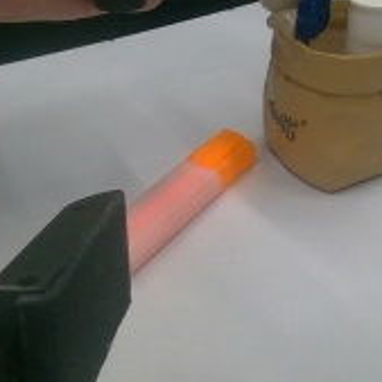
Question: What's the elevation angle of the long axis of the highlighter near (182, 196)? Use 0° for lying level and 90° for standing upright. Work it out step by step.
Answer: Ends: right (245, 136); left (118, 258)
Axis, left to right (right, down, forward): (0.59, -0.57, 0.56)
Up: (-0.08, -0.78, -0.62)
Result: 3°.

